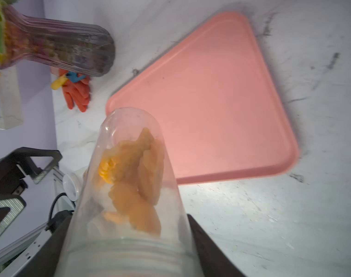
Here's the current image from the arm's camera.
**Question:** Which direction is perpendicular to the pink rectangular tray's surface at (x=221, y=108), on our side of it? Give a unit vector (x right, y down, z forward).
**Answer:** [-0.40, 0.22, -0.89]

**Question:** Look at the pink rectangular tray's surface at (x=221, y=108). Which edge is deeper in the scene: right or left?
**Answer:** left

